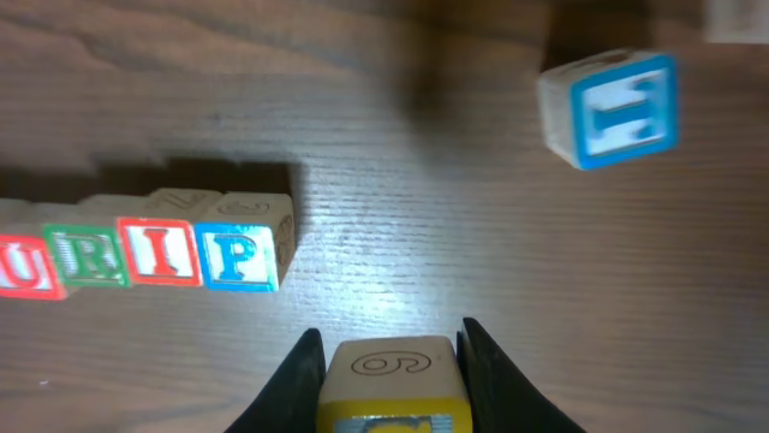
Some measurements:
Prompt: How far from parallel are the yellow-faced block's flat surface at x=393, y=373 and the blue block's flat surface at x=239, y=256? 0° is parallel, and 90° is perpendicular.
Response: 78 degrees.

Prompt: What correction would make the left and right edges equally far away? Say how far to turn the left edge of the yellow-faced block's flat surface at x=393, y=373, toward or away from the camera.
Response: Turn it toward the camera by 1 degree.

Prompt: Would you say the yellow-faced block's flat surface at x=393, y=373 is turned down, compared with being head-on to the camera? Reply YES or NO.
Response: NO

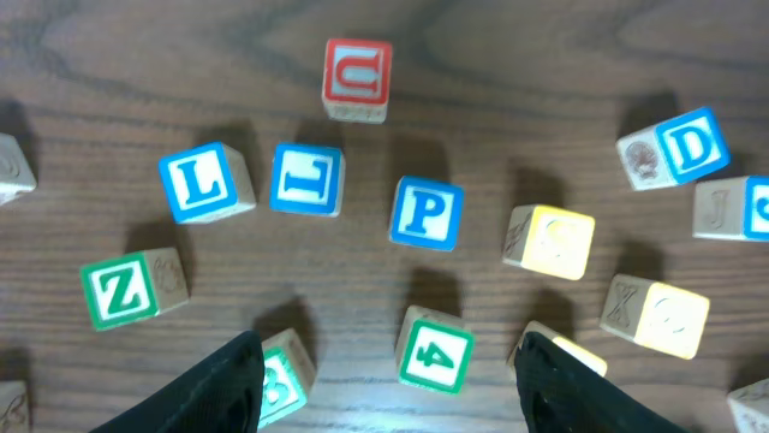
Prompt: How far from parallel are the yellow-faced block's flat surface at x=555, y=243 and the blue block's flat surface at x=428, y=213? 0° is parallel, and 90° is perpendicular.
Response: 1 degree.

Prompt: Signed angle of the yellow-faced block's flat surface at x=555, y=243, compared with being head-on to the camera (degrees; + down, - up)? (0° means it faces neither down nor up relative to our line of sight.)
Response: 4

